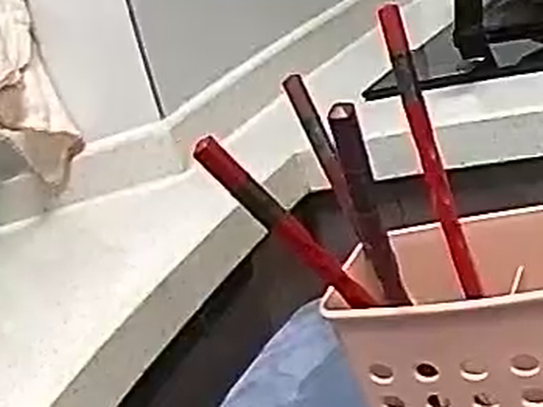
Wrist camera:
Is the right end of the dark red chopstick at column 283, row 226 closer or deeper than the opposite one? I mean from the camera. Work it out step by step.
Ends: right column 373, row 311; left column 196, row 141
Axis, left to right (right, down, forward): [0.67, 0.63, 0.40]
Result: Deeper.

